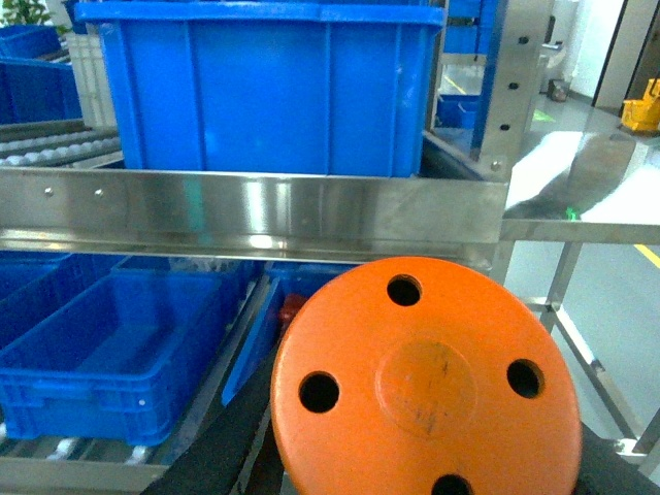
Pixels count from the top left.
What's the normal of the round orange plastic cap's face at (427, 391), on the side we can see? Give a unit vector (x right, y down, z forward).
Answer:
x=-0.02, y=-0.29, z=-0.96
